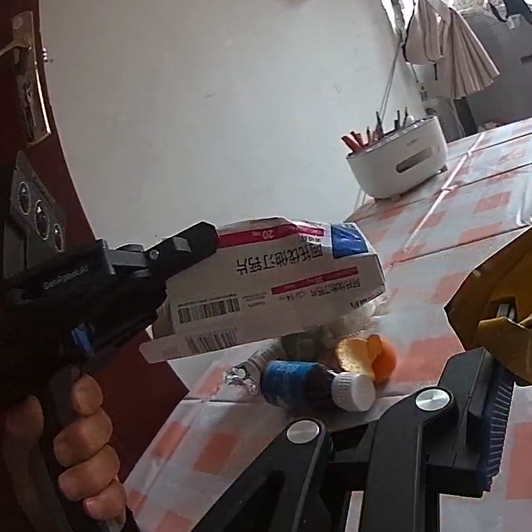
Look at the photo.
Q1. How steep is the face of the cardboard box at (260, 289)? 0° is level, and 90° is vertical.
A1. 66°

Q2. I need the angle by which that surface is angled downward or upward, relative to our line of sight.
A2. 1° up

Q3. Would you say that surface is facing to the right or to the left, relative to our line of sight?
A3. Left

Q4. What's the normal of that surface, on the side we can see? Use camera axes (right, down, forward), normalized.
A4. x=-0.32, y=-0.07, z=-0.95

